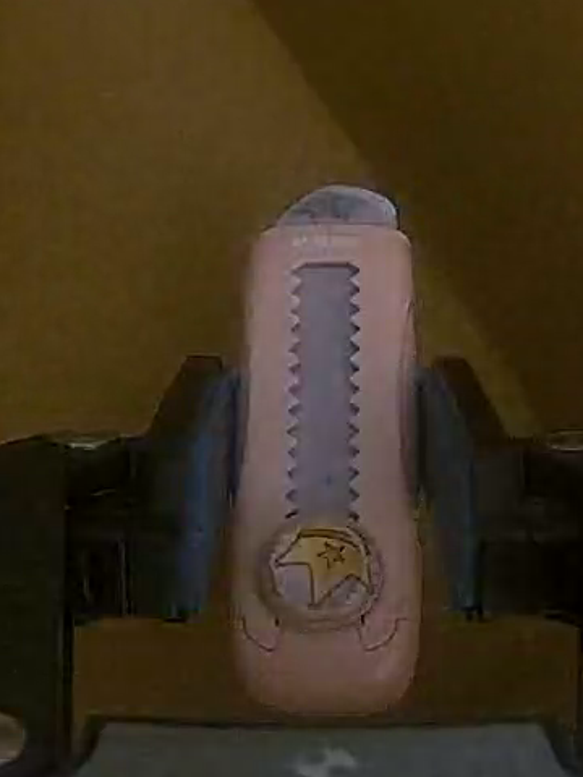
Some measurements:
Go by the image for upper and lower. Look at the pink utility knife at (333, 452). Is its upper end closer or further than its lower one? Further.
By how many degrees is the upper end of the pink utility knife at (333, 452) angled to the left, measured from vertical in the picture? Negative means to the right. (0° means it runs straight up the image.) -4
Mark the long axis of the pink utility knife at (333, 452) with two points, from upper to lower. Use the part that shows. (348, 186) and (316, 715)
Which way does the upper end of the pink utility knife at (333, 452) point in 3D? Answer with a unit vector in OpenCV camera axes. (0.07, -0.91, 0.40)
